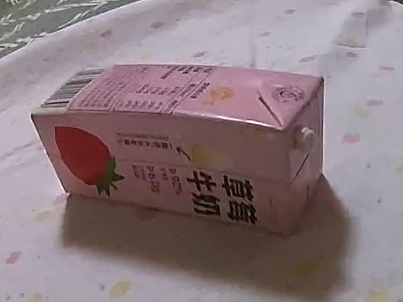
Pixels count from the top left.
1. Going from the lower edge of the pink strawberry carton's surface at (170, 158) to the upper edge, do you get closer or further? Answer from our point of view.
closer
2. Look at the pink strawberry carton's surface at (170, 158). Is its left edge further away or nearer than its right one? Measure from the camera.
further away
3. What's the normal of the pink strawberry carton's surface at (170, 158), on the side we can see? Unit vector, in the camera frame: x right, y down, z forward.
[-0.45, 0.57, -0.69]
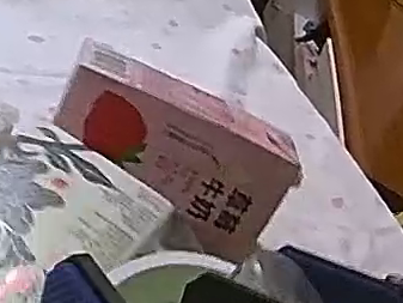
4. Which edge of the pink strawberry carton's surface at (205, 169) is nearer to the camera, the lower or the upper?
the upper edge
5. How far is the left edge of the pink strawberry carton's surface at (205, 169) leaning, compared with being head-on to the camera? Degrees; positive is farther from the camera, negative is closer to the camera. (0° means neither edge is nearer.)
-5
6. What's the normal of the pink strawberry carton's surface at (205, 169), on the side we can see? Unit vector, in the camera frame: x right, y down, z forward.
[0.08, 0.41, -0.91]
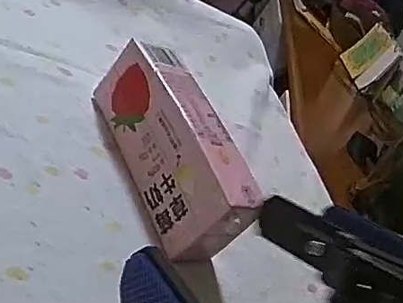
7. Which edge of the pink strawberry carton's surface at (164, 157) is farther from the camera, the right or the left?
the left edge
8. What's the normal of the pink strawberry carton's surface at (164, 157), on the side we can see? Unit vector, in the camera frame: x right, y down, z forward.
[-0.60, -0.09, -0.79]
